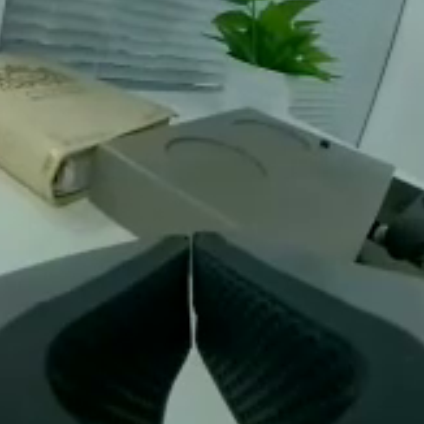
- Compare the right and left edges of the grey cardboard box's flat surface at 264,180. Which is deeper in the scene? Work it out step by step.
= Normal (right, down, forward): [0.24, -0.83, -0.50]
Result: the right edge
